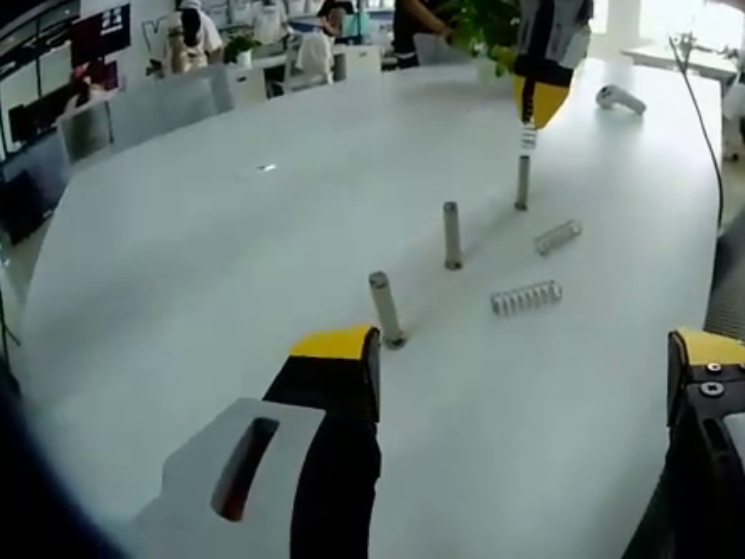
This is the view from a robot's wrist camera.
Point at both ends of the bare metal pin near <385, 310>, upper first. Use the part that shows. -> <375, 272> and <397, 348>
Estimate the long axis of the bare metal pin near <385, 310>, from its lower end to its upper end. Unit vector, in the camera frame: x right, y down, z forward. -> (-0.18, -0.75, -0.64)
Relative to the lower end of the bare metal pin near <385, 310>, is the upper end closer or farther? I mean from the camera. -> closer
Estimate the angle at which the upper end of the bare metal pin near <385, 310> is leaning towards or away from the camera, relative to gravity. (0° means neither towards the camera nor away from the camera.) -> 1 deg towards the camera
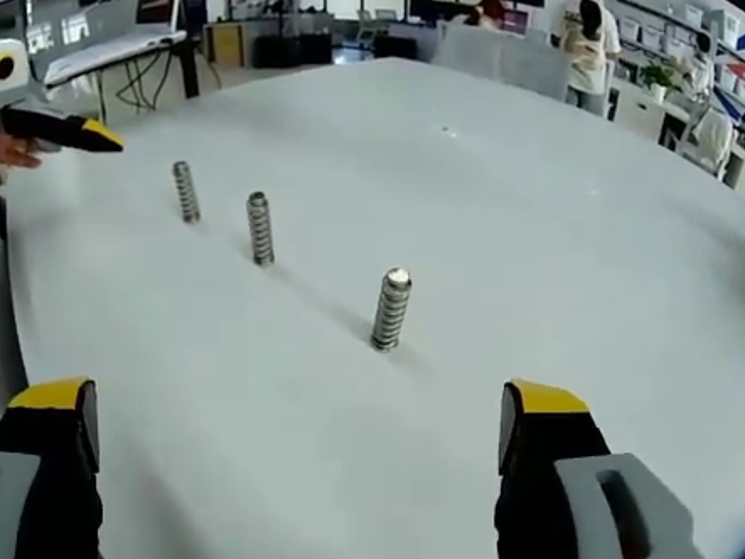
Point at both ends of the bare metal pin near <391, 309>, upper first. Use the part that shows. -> <400, 268> and <381, 350>
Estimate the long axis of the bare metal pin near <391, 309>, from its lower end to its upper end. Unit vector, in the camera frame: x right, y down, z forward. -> (0.09, -0.71, -0.69)
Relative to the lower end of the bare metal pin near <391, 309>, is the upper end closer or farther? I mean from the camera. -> closer
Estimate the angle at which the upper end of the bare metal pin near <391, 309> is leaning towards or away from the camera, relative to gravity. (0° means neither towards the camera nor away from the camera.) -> 1 deg towards the camera
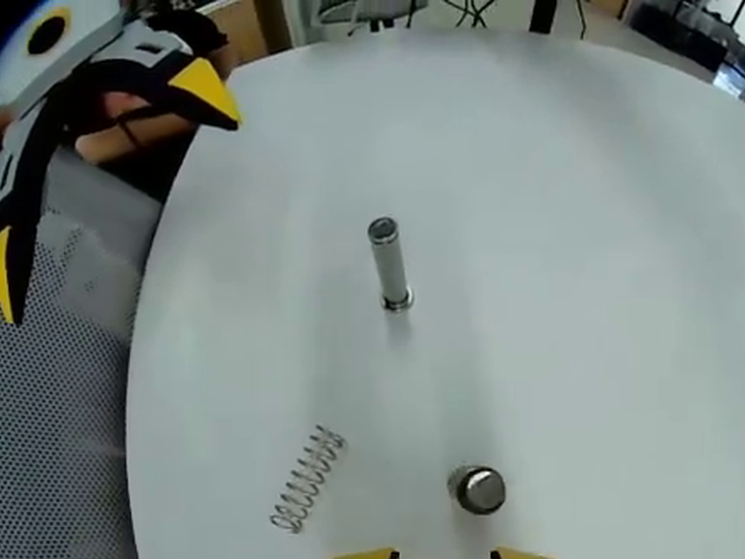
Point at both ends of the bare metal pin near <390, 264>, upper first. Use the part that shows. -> <380, 217> and <399, 311>
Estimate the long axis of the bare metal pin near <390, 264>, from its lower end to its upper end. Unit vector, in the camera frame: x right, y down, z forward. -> (-0.16, -0.52, -0.84)
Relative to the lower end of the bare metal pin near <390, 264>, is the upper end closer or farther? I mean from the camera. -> closer
